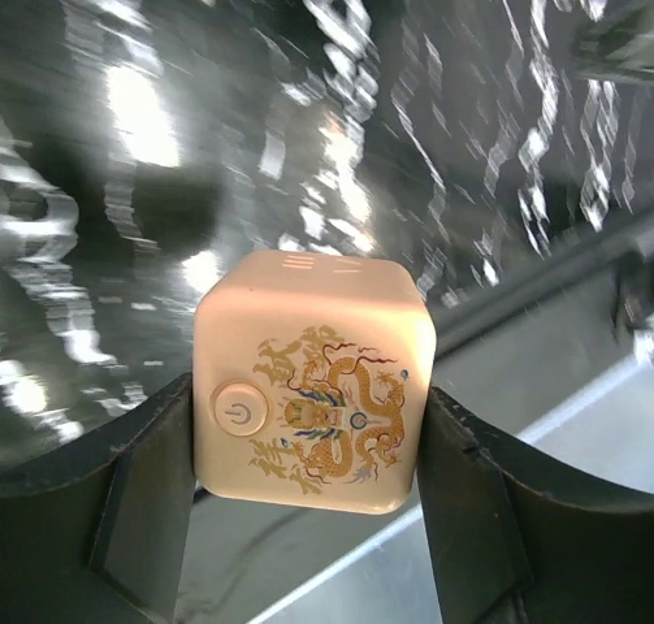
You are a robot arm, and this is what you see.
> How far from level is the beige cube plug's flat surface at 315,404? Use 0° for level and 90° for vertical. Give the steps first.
Normal (right, down, forward): (0.04, 0.26, -0.97)
Up: (0.50, 0.35, -0.79)
Result: 29 degrees.
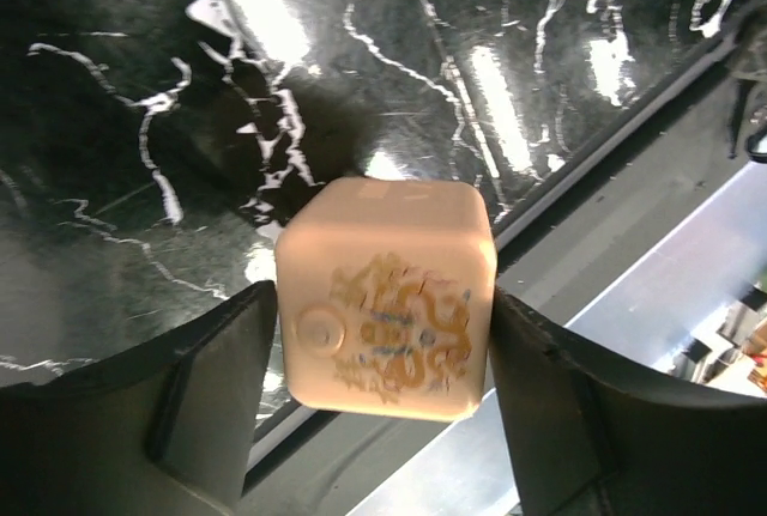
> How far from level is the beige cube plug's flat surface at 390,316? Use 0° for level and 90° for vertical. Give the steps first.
Normal (right, down, forward): (-0.09, 0.35, -0.93)
Up: (0.49, 0.59, -0.64)
Result: 41 degrees.
